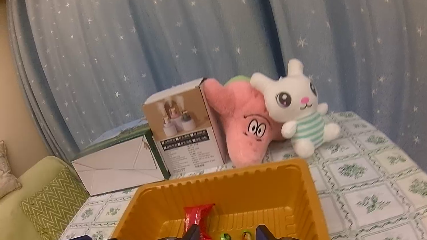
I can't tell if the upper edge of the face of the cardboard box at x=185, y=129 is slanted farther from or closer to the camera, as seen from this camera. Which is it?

closer

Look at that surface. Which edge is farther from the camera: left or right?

left

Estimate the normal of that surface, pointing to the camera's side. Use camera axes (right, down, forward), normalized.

x=-0.12, y=0.30, z=-0.95

